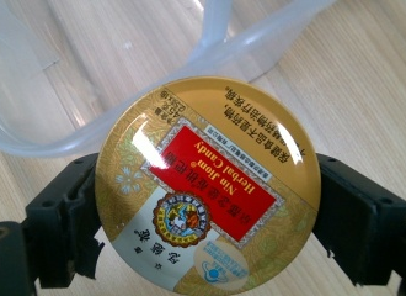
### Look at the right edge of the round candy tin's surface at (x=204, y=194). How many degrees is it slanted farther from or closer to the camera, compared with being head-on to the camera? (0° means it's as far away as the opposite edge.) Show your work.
Normal (right, down, forward): x=0.04, y=0.11, z=-0.99
Result: 3° farther

